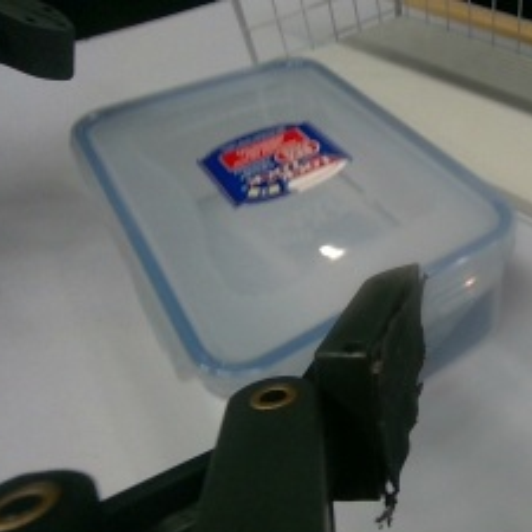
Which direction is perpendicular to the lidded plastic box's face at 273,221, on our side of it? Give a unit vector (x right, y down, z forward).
(-0.29, -0.69, -0.67)
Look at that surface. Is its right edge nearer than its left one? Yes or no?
yes
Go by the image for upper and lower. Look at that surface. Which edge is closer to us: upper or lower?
lower
